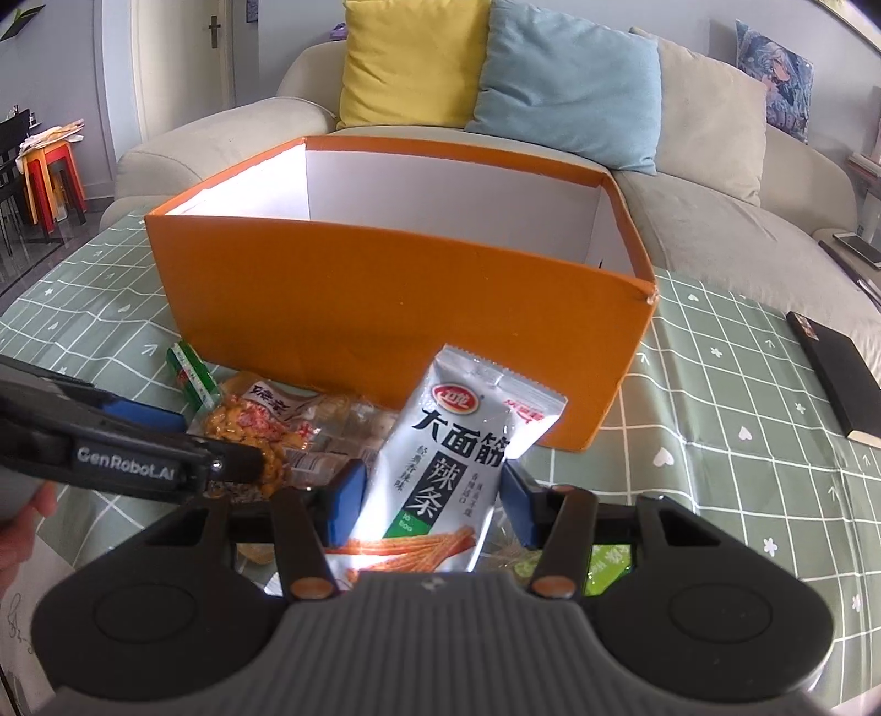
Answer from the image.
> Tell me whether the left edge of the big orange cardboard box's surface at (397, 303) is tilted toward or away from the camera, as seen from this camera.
Away.
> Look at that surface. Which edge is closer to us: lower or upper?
Upper.
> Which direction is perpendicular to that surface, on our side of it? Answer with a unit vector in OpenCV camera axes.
(-0.24, 0.63, -0.74)
